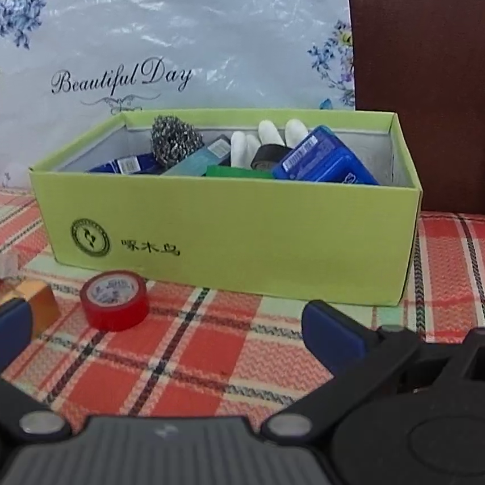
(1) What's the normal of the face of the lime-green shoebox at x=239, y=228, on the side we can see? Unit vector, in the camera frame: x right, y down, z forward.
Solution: x=-0.24, y=0.56, z=-0.79
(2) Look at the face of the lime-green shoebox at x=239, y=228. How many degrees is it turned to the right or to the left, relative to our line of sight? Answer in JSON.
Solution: {"direction": "left", "degrees": 17}
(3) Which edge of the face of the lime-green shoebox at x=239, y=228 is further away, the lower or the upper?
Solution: lower
